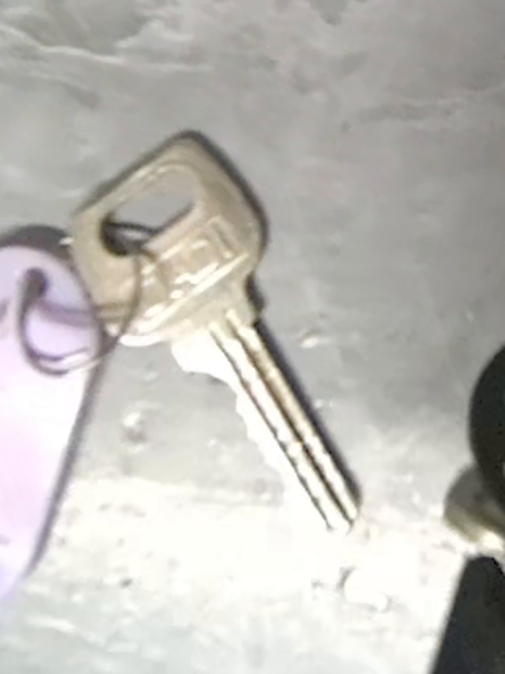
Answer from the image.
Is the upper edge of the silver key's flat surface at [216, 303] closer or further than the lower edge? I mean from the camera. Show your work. Normal (right, down, forward): (-0.27, 0.30, -0.91)
Result: Closer.
